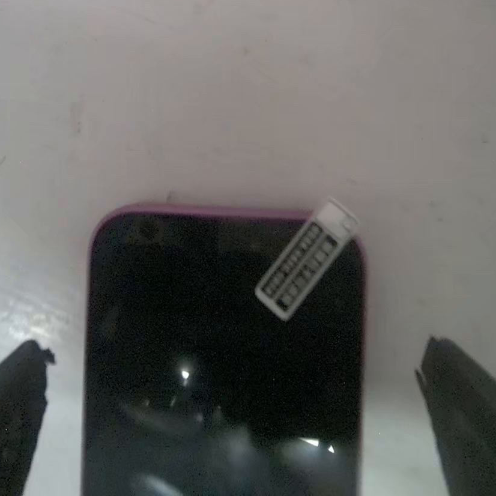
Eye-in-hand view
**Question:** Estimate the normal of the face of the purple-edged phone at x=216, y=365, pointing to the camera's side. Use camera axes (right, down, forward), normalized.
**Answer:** x=-0.04, y=0.27, z=-0.96

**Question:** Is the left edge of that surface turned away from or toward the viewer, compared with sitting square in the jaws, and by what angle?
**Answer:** Away by 4°.

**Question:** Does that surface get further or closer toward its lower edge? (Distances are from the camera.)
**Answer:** Further.

